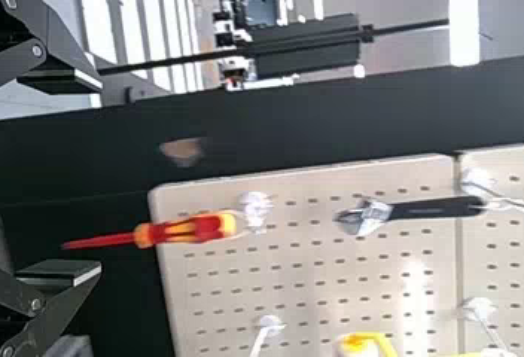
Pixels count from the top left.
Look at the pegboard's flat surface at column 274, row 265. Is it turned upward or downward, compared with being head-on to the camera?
down
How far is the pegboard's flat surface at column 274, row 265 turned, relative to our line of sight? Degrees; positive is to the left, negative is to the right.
0
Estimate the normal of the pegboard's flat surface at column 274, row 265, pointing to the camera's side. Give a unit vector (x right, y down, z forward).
(-0.03, 0.16, -0.99)
